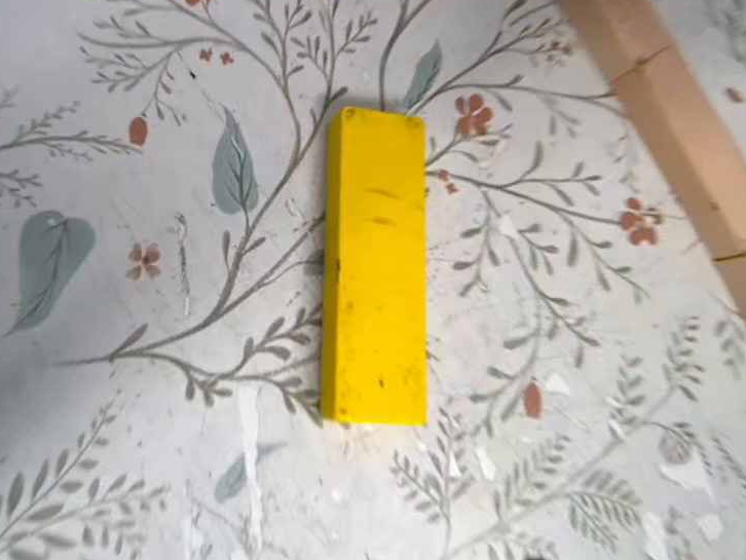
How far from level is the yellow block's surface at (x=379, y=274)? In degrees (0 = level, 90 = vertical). 1 degree
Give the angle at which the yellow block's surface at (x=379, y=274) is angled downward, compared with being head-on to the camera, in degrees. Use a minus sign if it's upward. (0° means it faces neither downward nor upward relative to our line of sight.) -9
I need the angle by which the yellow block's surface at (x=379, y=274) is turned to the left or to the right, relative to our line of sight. 22 degrees to the right
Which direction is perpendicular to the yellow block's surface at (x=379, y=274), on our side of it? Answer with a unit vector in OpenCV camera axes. (0.37, -0.14, -0.92)
